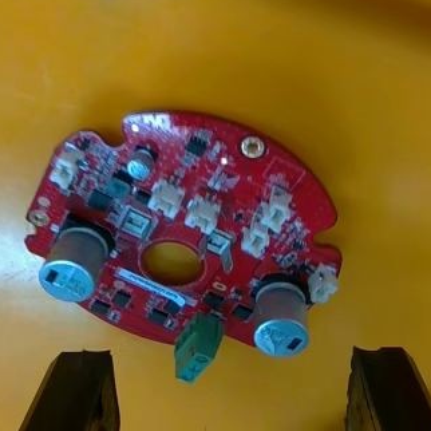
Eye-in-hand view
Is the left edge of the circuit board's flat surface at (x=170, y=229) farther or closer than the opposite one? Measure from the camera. farther
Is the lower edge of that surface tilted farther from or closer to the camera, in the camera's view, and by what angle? farther by 40°
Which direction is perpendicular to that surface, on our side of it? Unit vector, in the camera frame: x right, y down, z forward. x=-0.09, y=0.62, z=-0.78
